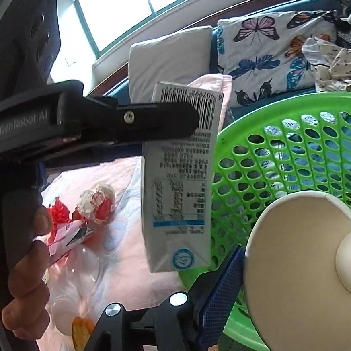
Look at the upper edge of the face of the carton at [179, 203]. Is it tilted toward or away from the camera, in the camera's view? toward
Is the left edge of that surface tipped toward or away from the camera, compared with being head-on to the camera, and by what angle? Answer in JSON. {"direction": "toward", "degrees": 8}
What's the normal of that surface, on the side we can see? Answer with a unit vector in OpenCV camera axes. (0.10, 0.26, -0.96)
